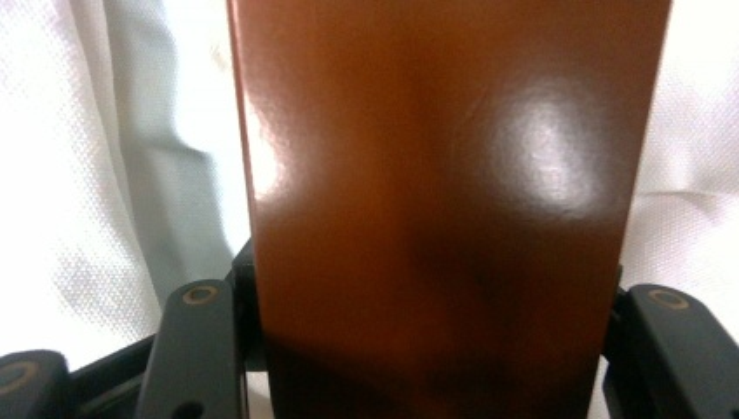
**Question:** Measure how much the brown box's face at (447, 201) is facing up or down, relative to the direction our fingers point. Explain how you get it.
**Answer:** Normal (right, down, forward): x=-0.04, y=0.31, z=-0.95
Fingers: x=-0.01, y=-0.31, z=0.95
Result: 0°.

